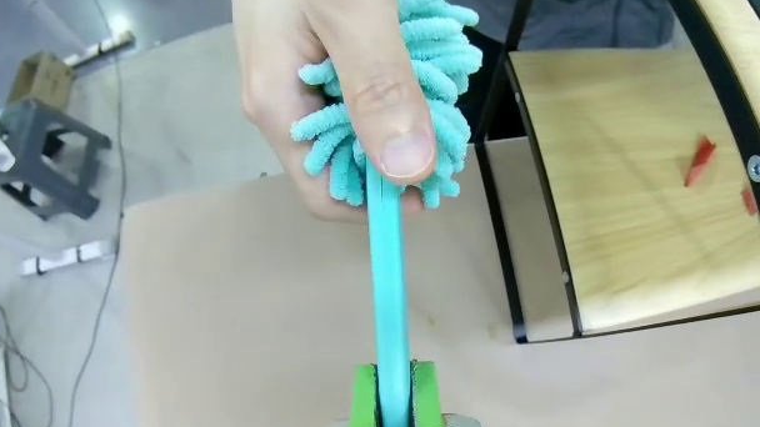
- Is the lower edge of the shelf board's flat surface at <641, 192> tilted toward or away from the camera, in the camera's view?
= Toward the camera.
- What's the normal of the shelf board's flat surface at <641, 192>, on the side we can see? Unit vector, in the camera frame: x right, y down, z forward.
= x=-0.06, y=-0.30, z=-0.95
